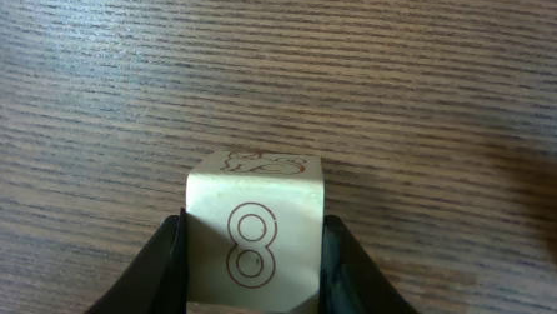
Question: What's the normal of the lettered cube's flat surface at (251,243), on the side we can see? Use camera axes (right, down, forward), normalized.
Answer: (-0.04, 0.17, -0.98)

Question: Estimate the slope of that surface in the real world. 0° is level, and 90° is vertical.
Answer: 2°

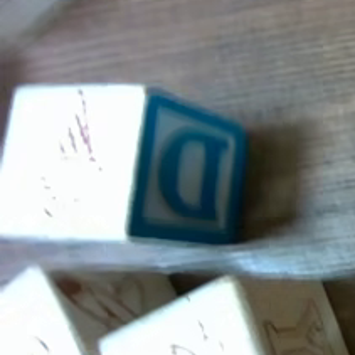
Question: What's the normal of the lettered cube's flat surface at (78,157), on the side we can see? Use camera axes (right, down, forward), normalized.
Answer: (-0.66, -0.17, -0.73)

